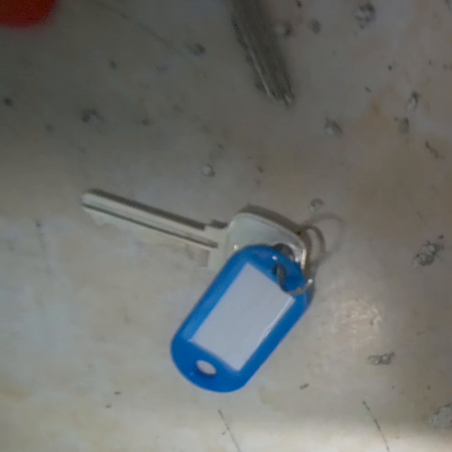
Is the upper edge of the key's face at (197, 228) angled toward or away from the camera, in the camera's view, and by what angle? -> Toward the camera by 13°
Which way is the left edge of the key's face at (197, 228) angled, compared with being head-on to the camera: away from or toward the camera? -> Away from the camera
